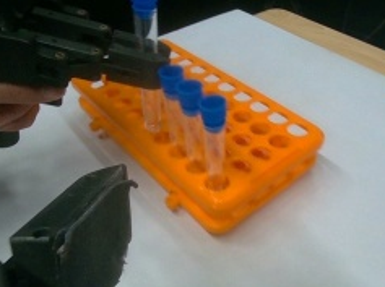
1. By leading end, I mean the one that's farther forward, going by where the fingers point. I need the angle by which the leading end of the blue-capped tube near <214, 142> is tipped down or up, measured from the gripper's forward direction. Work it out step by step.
Ends: lower <215, 189>; upper <213, 94>
Axis, upper to lower (right, down, forward): (0.06, 0.71, 0.70)
Fingers: (0.10, -0.25, 0.96)
Result: down by 59 deg
